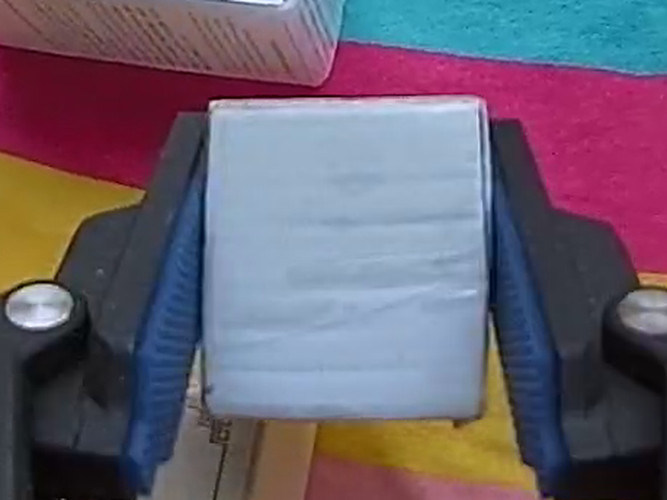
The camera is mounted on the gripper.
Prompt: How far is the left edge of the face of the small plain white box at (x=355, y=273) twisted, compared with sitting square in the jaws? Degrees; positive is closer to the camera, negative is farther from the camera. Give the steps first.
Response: Normal (right, down, forward): (-0.14, -0.01, -0.99)
Line between the fingertips: (1.00, 0.01, -0.02)
Result: -7

